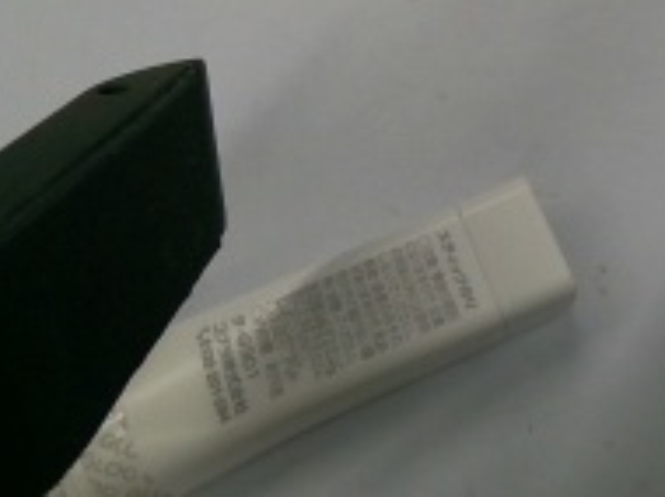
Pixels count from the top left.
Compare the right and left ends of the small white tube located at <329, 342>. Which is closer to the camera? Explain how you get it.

Ends: left <48, 474>; right <553, 237>
Axis, right to left (right, down, forward): [-0.91, 0.39, 0.13]
Result: right

